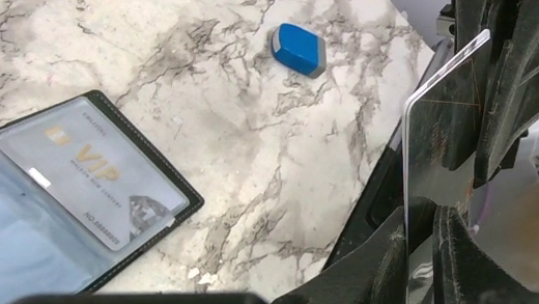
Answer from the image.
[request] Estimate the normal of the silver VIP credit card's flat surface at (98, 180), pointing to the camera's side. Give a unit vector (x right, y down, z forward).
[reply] x=0.50, y=-0.42, z=-0.76
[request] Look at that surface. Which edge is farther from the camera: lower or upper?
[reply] upper
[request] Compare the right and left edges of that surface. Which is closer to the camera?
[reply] left
